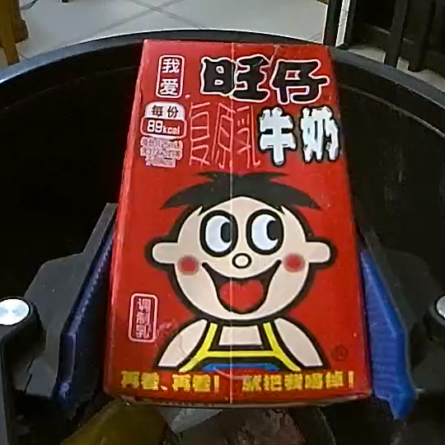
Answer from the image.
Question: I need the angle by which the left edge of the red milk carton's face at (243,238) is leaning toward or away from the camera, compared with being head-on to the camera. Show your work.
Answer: Normal (right, down, forward): [0.02, -0.38, -0.93]
Result: 3° toward

